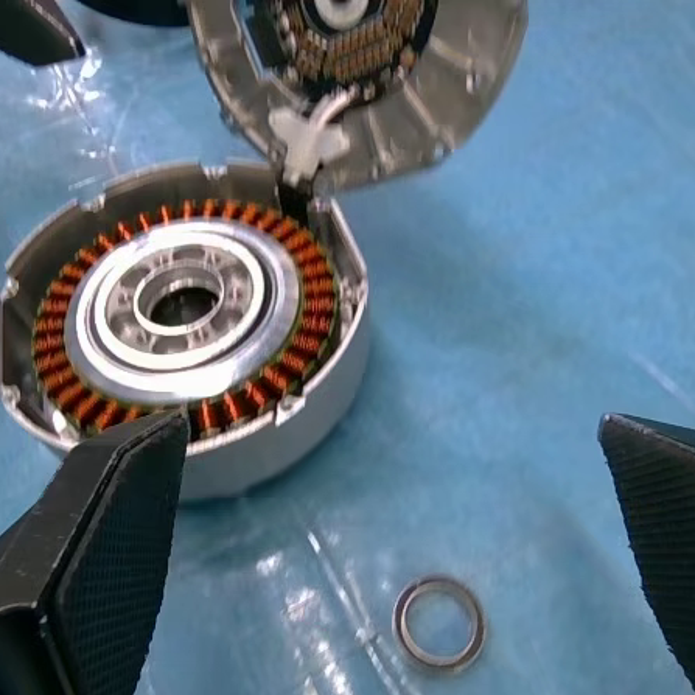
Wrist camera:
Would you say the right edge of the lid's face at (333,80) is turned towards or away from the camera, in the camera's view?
towards

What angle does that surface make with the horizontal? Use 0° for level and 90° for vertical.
57°

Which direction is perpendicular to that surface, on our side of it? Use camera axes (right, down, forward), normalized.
x=-0.39, y=0.28, z=-0.88

